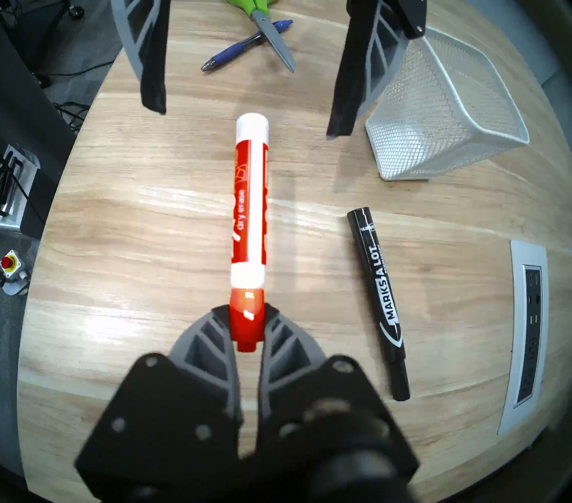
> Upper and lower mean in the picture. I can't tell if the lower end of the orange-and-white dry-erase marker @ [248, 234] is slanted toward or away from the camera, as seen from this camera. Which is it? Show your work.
Ends: lower [244, 352]; upper [252, 113]
Axis, upper to lower (right, down, forward): (0.00, 0.98, -0.19)
Result: Toward the camera.
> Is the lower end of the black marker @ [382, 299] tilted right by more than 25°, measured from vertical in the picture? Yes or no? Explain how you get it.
Ends: lower [403, 400]; upper [356, 209]
Result: No.
